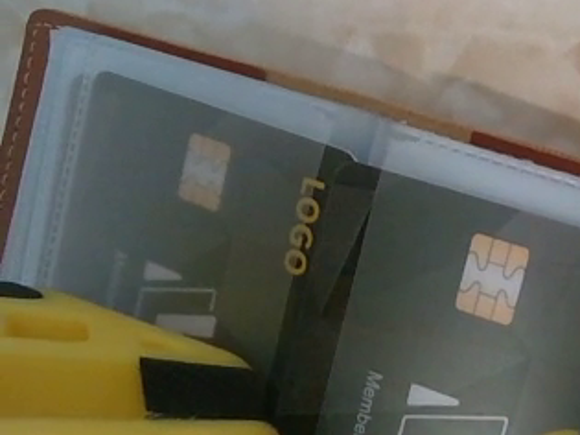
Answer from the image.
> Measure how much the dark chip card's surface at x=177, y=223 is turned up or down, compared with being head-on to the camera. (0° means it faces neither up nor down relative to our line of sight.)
Up by 1 deg
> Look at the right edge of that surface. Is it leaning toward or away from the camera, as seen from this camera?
Toward
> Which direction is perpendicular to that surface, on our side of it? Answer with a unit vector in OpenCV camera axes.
x=-0.63, y=-0.01, z=-0.78
